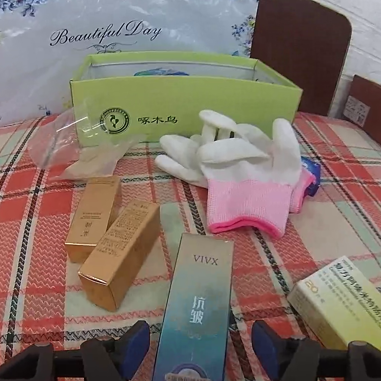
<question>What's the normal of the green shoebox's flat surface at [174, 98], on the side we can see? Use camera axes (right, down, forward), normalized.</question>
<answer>x=0.18, y=0.64, z=-0.75</answer>
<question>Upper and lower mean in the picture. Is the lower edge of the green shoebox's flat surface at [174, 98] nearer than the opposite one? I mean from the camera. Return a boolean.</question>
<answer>False</answer>
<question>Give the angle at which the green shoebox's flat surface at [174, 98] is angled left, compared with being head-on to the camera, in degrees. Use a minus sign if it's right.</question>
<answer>-8</answer>
